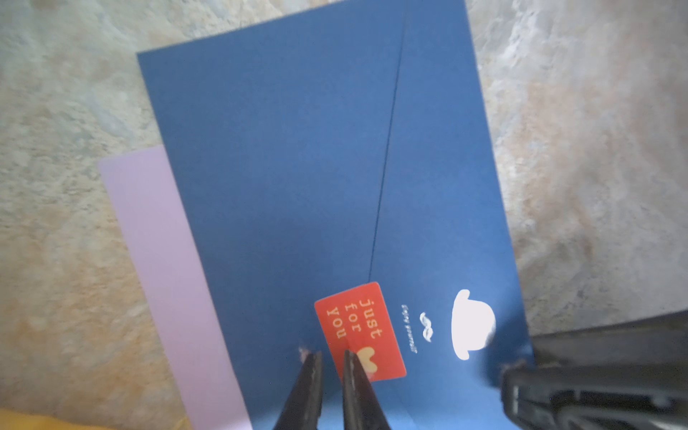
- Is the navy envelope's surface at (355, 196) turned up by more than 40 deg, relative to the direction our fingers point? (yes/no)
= no
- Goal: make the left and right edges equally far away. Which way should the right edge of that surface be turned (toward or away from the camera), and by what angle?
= turn it toward the camera by 9 deg
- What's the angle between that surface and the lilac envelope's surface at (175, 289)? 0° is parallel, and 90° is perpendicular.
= 1 deg
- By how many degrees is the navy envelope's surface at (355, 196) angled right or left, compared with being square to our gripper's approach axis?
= right by 4 deg
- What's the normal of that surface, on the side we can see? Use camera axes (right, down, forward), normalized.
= [0.10, 0.06, -0.99]
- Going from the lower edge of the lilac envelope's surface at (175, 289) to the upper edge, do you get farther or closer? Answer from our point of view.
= closer
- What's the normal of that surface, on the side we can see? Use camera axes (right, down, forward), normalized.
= [0.10, 0.08, -0.99]
